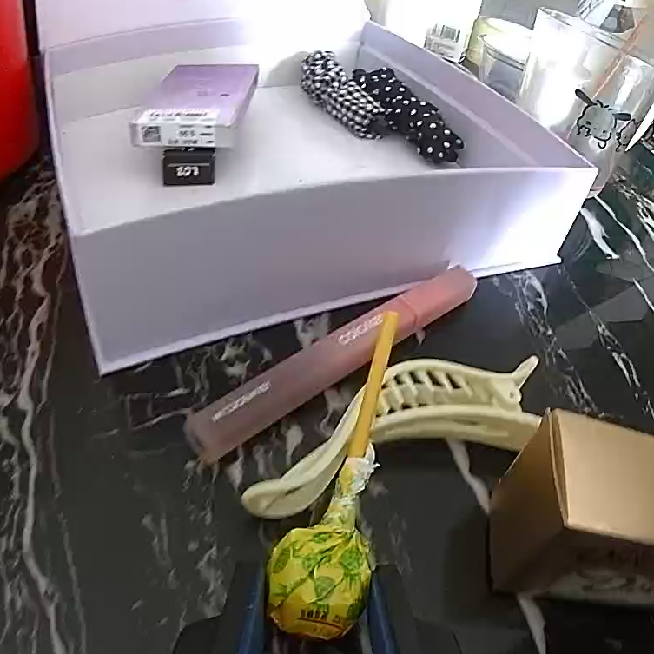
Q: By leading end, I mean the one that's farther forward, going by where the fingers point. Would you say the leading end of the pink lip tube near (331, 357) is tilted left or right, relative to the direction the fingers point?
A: right
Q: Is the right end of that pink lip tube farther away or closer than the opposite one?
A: farther away
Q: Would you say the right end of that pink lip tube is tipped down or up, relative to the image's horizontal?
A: up
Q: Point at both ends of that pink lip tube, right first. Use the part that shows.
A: (472, 273) and (191, 445)
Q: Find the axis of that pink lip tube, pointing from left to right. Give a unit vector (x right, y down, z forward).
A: x=0.74, y=-0.43, z=0.52
